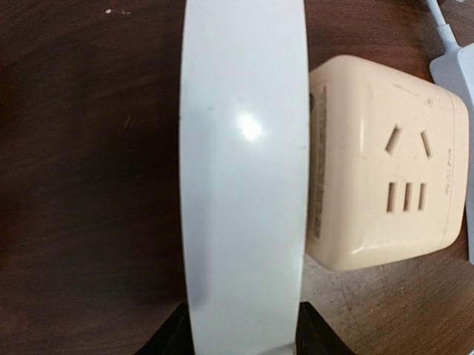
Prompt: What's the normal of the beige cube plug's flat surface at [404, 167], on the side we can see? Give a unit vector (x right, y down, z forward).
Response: (0.09, 0.07, -0.99)

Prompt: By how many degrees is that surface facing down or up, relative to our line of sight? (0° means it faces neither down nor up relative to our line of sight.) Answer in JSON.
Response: {"direction": "down", "degrees": 3}

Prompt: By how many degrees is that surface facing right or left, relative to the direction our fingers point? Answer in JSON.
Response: {"direction": "right", "degrees": 8}

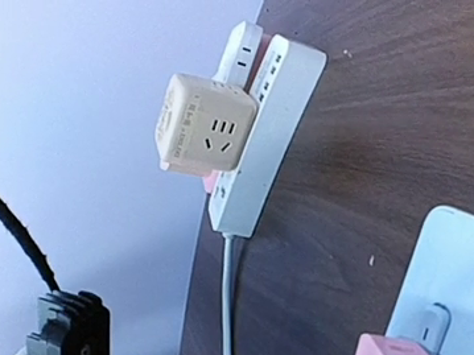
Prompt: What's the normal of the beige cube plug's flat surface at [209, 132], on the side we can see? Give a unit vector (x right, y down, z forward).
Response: (0.28, 0.40, -0.87)

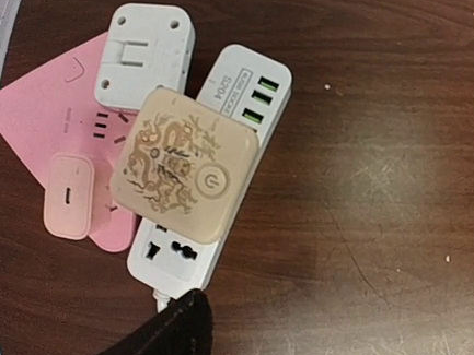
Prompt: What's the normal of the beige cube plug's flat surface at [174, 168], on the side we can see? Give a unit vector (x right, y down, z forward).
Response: (-0.03, 0.03, -1.00)

